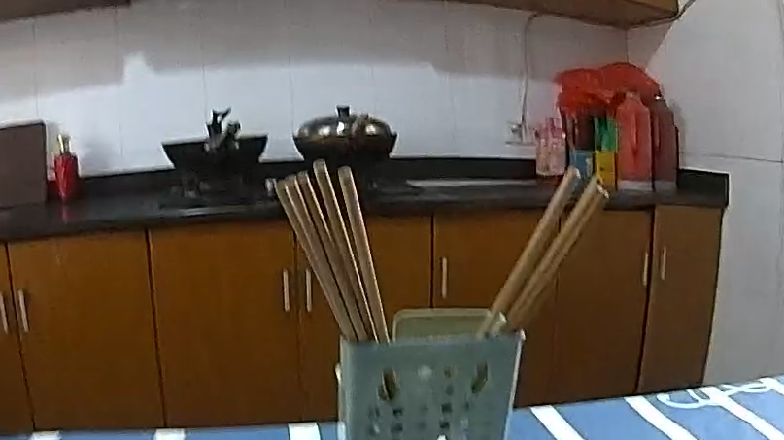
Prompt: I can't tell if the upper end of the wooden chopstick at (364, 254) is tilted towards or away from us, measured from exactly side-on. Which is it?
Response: Towards

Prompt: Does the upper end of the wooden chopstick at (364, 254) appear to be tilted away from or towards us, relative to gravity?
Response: Towards

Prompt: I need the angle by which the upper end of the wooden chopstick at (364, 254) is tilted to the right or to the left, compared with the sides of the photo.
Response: Left by 12 degrees

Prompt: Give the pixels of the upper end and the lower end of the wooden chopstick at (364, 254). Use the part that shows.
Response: (344, 166) and (382, 341)

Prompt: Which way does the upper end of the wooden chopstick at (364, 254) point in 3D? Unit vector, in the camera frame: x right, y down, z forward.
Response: x=-0.15, y=-0.83, z=-0.54

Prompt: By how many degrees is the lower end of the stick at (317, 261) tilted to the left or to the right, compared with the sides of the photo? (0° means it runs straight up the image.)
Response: Right by 23 degrees

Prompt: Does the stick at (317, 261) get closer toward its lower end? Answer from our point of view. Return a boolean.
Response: False

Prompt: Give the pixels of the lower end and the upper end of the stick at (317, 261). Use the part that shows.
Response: (352, 342) and (282, 180)

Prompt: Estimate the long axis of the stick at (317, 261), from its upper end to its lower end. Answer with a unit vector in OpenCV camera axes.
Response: x=0.28, y=0.84, z=0.47

